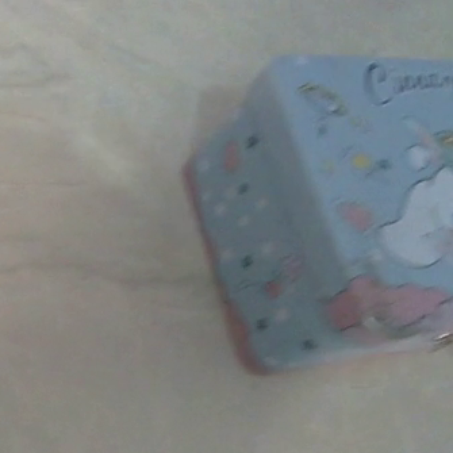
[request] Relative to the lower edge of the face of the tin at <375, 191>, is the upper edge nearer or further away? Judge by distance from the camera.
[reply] further away
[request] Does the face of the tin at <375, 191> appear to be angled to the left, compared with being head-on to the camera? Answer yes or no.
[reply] no
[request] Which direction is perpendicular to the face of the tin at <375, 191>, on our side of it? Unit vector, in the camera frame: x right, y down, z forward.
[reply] x=0.54, y=-0.44, z=-0.72
